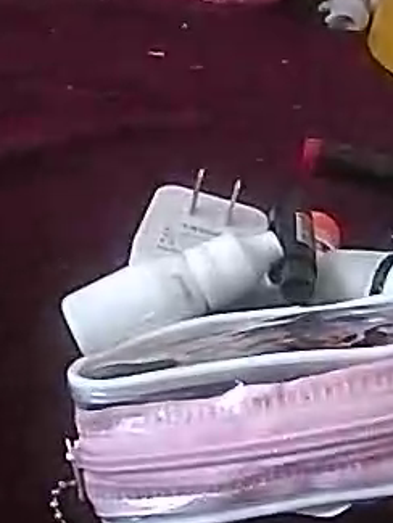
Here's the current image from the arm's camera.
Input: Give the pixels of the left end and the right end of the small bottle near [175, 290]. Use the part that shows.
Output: [68, 327] and [283, 253]
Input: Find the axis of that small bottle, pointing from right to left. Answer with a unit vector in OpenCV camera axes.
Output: x=-0.93, y=0.32, z=-0.18
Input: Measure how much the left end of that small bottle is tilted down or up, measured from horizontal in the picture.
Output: down by 19°
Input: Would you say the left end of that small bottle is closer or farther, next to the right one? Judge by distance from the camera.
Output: closer
